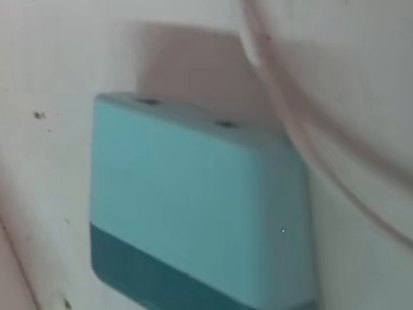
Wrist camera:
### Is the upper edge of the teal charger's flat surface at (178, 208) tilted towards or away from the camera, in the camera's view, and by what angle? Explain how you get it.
Normal (right, down, forward): [-0.38, 0.11, -0.92]
Result: 10 degrees towards

